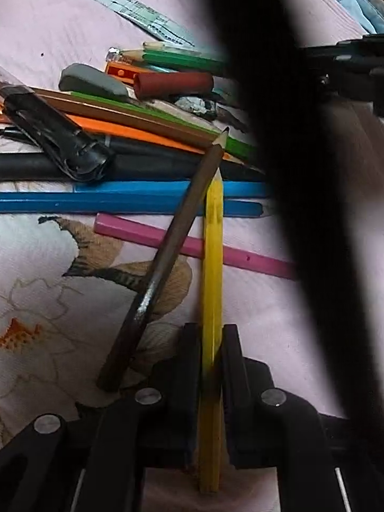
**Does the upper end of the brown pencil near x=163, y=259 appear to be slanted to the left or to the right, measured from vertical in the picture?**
to the right

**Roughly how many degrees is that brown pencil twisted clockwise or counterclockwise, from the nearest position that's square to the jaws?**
clockwise by 26°

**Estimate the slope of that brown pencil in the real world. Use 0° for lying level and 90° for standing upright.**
5°

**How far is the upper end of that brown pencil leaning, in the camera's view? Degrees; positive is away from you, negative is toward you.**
18

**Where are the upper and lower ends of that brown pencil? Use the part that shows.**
x=226, y=130 and x=105, y=391

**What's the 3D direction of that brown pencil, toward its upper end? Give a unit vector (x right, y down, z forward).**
[0.38, -0.87, 0.30]

